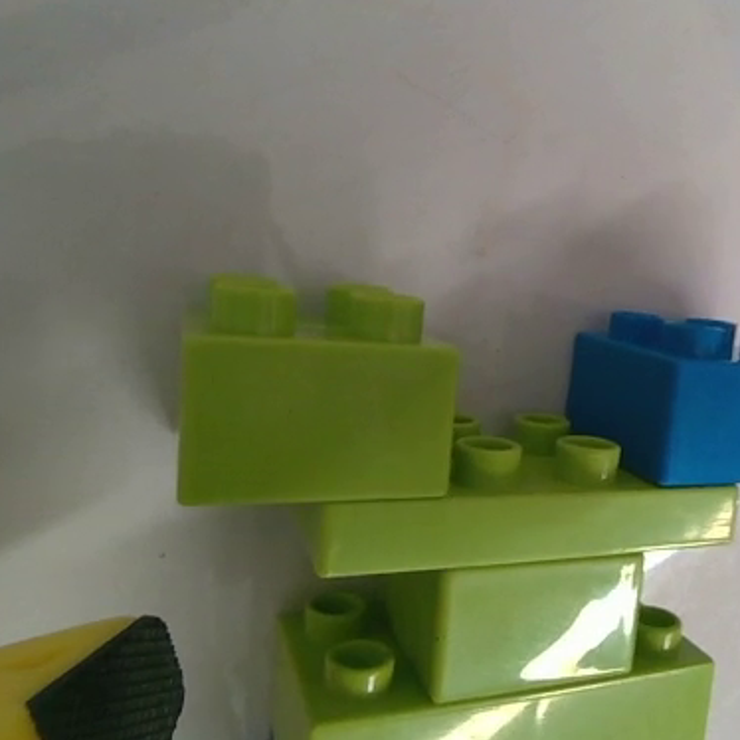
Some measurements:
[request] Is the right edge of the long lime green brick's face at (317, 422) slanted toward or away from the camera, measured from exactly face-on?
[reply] away
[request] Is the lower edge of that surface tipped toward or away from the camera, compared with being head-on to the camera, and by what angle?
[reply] 14 degrees away
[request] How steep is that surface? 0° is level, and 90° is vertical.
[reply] 2 degrees
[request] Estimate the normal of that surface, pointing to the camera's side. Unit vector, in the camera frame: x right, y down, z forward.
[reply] (0.21, 0.17, -0.96)
